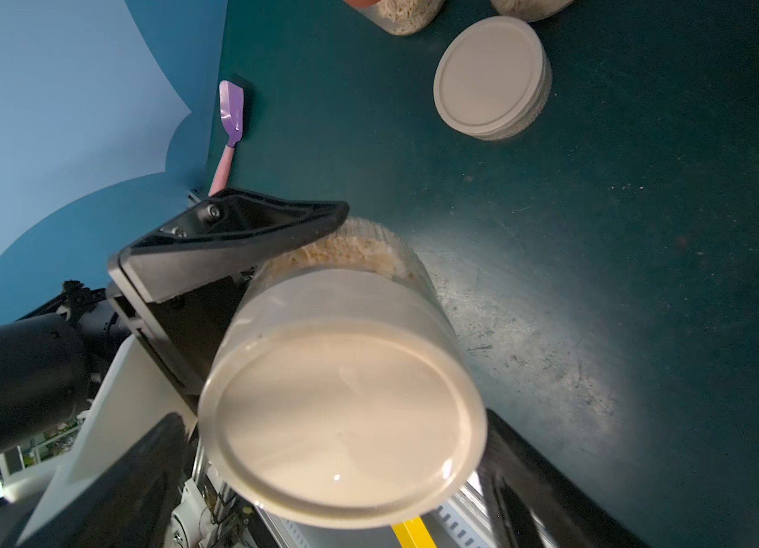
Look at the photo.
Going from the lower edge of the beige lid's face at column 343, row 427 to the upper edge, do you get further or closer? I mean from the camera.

Closer

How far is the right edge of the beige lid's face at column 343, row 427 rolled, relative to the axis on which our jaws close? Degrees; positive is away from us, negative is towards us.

-5

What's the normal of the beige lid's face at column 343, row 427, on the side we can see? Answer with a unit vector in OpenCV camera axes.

[0.08, 0.40, -0.91]

